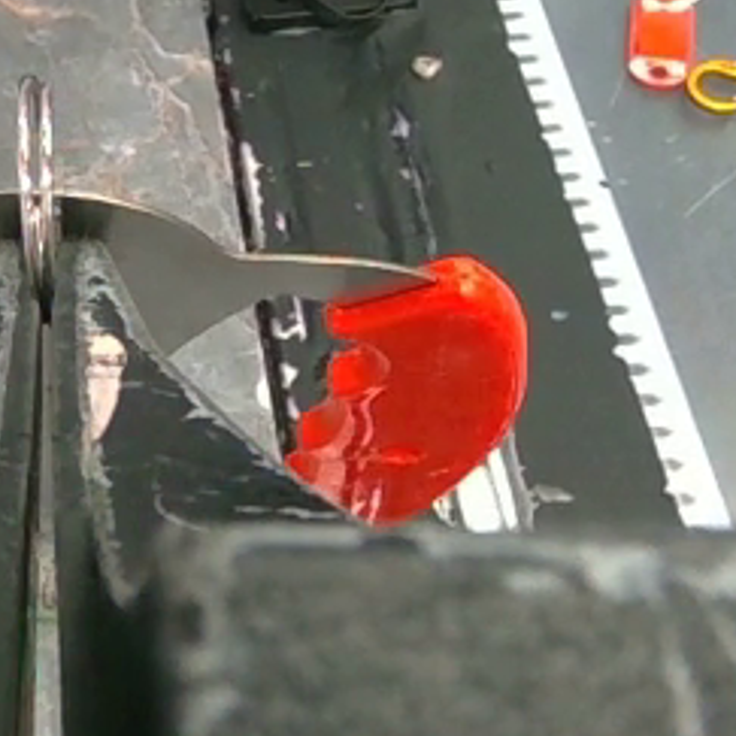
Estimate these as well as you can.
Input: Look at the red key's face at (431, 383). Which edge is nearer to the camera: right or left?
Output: left
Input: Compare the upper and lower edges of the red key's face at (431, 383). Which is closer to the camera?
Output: upper
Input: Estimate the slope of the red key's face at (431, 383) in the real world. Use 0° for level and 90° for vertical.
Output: 86°
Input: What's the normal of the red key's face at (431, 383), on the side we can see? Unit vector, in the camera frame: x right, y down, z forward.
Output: (0.10, 0.88, -0.47)
